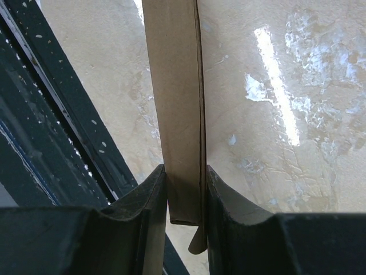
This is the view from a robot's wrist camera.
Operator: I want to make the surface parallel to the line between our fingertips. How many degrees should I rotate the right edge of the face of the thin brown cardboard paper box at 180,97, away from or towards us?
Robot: Turn it 9 degrees away from us.
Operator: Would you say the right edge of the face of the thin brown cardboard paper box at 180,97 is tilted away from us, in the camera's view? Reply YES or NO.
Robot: NO
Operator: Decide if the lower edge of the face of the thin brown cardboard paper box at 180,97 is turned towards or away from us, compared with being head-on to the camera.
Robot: Away.
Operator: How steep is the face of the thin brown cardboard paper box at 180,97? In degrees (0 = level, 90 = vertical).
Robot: 3 degrees.
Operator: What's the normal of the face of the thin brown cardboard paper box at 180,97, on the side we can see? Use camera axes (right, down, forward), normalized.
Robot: x=-0.18, y=0.31, z=-0.93
